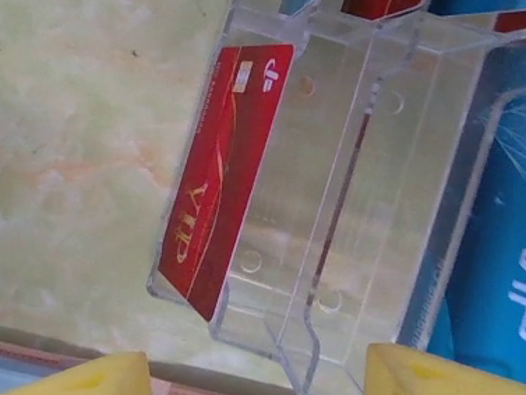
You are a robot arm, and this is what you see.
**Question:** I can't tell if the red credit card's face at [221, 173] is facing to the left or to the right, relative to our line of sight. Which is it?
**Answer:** to the left

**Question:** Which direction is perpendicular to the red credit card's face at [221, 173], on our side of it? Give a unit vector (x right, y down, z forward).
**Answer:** (-0.82, -0.21, -0.53)

